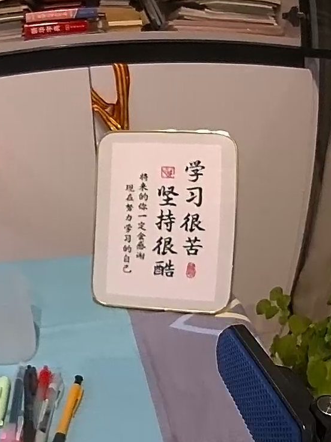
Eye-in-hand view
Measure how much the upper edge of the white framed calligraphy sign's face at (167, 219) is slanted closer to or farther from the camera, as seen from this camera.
0°.

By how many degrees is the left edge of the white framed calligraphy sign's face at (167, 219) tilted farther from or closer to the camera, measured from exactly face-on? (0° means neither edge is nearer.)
3° farther.

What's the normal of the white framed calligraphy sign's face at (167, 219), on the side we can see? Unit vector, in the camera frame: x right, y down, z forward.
(-0.06, 0.00, -1.00)

